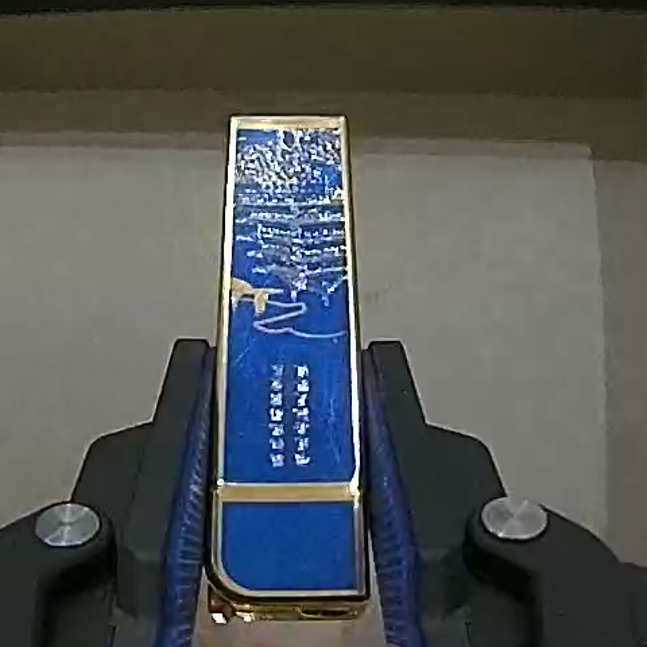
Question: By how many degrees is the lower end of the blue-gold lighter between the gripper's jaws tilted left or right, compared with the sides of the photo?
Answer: 0°

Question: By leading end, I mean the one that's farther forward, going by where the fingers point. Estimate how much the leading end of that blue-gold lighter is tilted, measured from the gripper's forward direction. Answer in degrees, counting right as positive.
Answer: 0

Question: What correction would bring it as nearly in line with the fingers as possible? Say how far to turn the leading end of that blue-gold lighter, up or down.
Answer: turn it down by 31°

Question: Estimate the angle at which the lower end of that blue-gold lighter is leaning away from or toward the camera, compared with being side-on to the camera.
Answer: toward the camera by 34°

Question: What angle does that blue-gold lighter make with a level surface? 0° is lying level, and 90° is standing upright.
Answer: 2°

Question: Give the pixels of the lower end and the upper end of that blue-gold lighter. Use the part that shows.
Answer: (286, 617) and (285, 116)

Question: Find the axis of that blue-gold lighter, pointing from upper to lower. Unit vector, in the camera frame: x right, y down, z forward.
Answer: [0.03, 0.83, -0.55]

